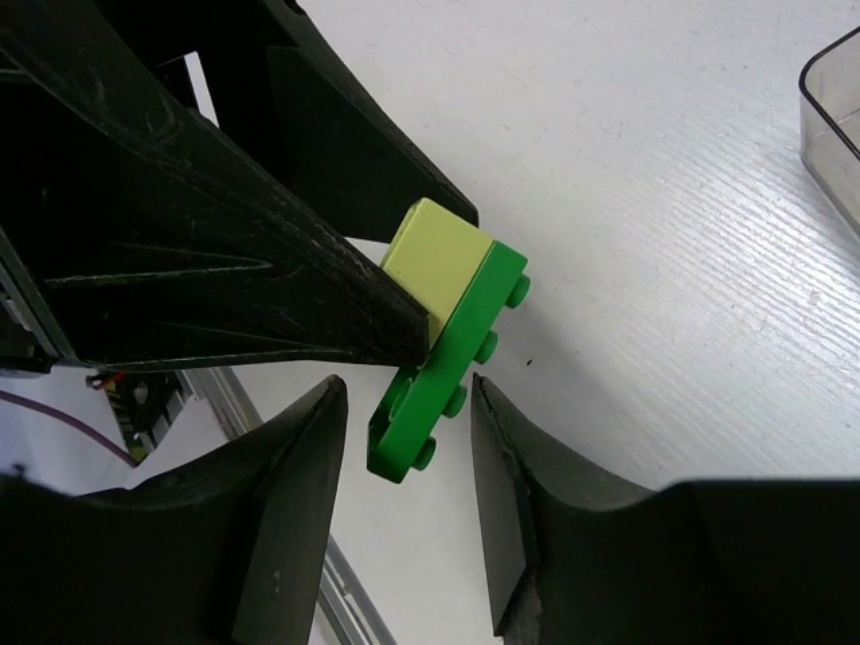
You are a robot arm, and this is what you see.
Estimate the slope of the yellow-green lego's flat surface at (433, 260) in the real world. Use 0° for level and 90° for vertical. 44°.
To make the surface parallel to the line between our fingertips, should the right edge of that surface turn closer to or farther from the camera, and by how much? Turn it closer to the camera by 7°.
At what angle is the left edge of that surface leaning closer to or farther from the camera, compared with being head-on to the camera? Closer by 8°.
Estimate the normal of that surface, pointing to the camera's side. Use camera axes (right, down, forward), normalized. (0.13, 0.13, -0.98)
